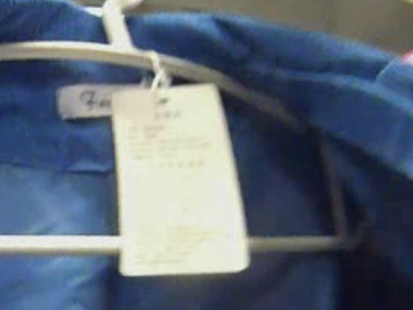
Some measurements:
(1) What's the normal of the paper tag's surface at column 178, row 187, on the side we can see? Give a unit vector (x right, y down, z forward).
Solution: (0.11, -0.48, -0.87)
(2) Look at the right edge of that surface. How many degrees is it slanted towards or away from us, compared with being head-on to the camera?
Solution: 4° away from us.
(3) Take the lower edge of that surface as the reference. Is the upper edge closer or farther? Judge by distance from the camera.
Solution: Farther.
